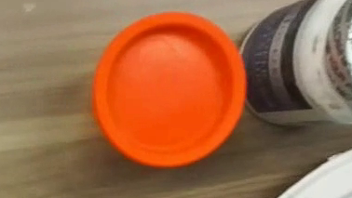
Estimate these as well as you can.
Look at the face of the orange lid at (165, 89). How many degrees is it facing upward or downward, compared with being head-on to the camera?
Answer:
Up by 2 deg
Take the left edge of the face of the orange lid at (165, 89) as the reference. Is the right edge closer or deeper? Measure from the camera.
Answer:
Deeper
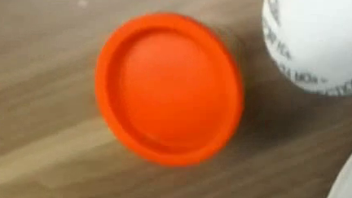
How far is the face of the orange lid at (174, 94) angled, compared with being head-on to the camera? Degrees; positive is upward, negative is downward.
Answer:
-12
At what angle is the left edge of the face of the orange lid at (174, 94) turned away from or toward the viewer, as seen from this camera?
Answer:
Away by 25 deg
